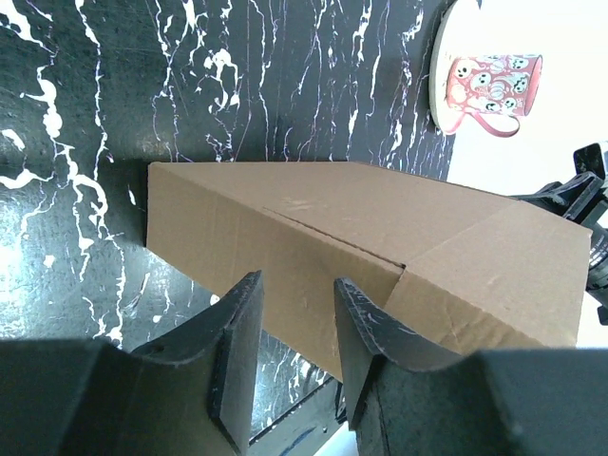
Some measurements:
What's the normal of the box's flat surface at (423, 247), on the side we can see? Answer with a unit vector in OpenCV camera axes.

(0.16, -0.93, -0.34)

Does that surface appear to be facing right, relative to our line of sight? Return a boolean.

true

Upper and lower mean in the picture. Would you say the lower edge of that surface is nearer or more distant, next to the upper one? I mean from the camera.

nearer

